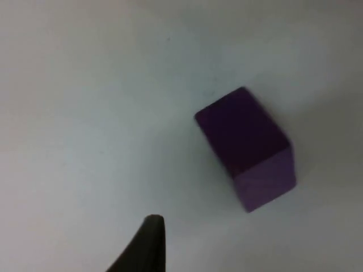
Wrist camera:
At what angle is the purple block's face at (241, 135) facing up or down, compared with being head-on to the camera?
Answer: 35 degrees up
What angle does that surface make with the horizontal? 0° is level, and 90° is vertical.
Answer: 47 degrees
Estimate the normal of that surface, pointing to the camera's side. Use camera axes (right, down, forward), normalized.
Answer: (-0.29, -0.57, -0.77)
